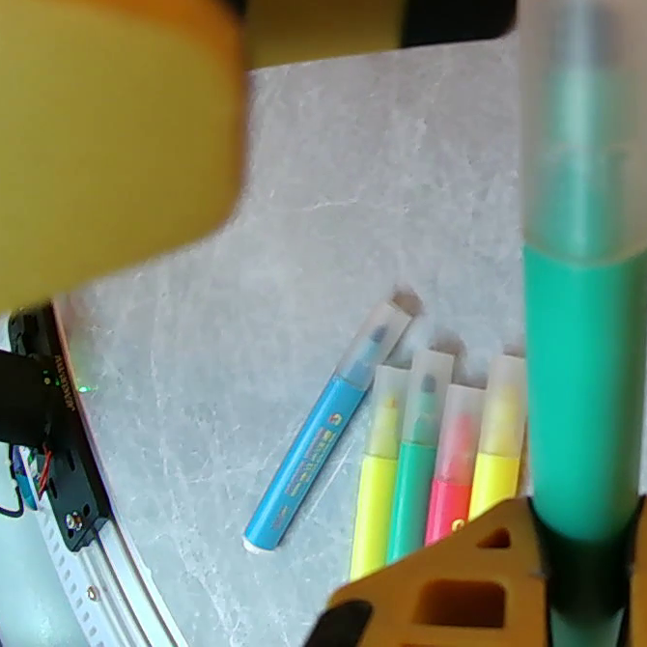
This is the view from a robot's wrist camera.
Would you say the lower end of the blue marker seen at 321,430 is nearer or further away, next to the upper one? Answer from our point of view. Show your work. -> Ends: lower 253,552; upper 395,304
Axis, upper to lower (right, down, forward): x=-0.51, y=0.83, z=0.21
Result: Further away.
